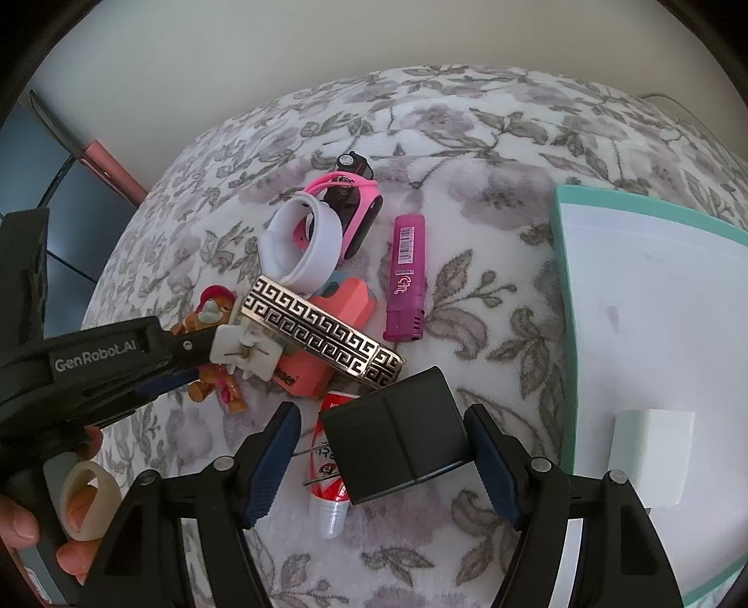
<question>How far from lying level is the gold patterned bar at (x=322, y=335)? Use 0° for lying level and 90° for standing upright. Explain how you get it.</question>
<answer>Ends: right (x=396, y=379); left (x=249, y=289)
Axis, left to right (right, down, forward): x=0.85, y=0.52, z=0.02
Up: x=-0.33, y=-0.42, z=-0.85
Result: 31°</answer>
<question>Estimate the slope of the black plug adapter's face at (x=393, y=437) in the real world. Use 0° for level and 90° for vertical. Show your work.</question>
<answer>Normal (right, down, forward): x=-0.01, y=-0.45, z=-0.89
Up: x=-0.33, y=-0.42, z=-0.85
Result: 19°</answer>
